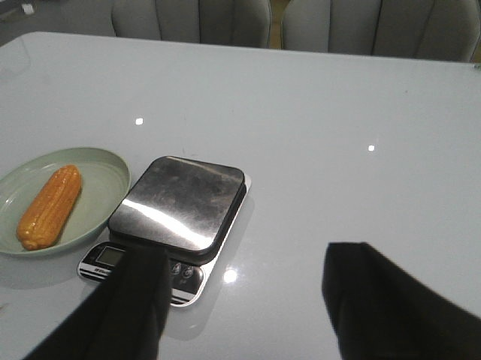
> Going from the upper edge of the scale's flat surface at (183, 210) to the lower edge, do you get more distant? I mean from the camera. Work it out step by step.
Normal (right, down, forward): x=-0.07, y=-0.72, z=-0.69
Result: No
